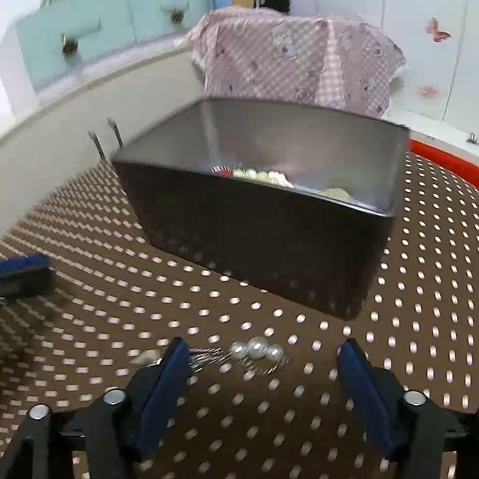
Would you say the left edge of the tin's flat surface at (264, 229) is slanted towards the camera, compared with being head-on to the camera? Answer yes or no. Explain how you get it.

Normal (right, down, forward): [-0.49, 0.66, -0.57]
Result: No

